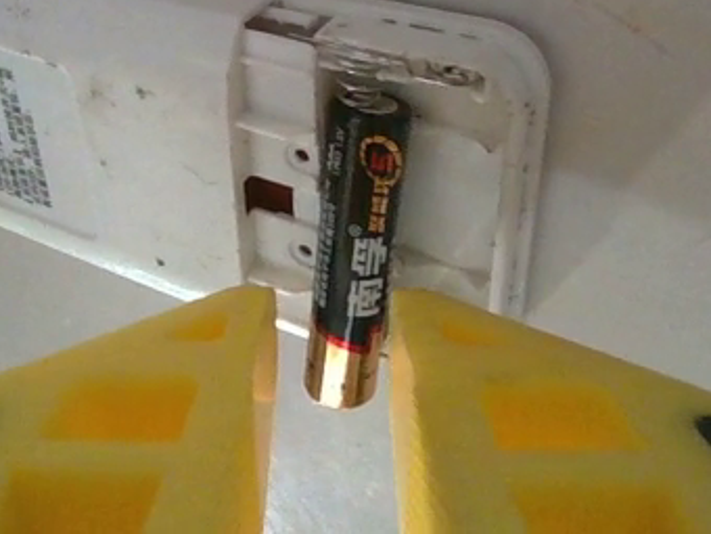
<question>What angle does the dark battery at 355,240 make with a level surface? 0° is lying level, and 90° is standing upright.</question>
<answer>5°</answer>
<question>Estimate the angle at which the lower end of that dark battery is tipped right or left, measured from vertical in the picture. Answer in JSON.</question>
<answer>{"direction": "left", "degrees": 5}</answer>
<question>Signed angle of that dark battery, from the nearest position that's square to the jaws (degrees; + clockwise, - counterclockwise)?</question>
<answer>4</answer>
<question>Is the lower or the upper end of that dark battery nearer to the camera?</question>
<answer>Upper</answer>
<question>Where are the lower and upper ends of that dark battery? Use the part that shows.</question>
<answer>339,408 and 369,85</answer>
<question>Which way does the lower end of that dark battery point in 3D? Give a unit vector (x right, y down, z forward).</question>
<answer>(-0.08, 0.80, 0.60)</answer>
